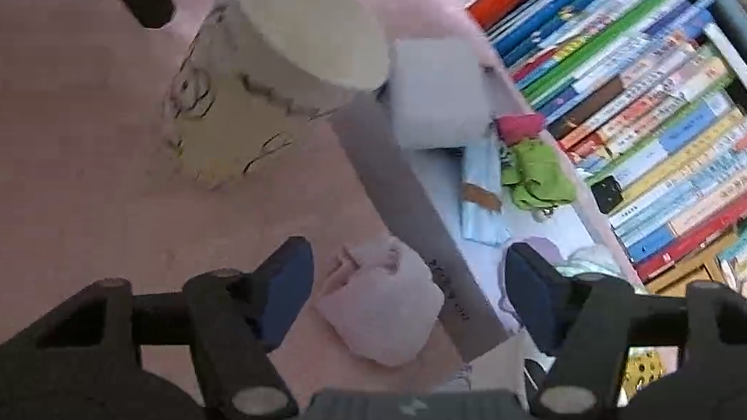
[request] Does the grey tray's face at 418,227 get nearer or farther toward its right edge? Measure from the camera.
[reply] Nearer
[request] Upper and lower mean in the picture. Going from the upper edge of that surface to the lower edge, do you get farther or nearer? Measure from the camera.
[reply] Farther
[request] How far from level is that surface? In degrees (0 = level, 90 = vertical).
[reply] 89 degrees
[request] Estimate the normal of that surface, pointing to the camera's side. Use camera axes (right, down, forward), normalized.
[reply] x=-0.60, y=0.15, z=-0.79
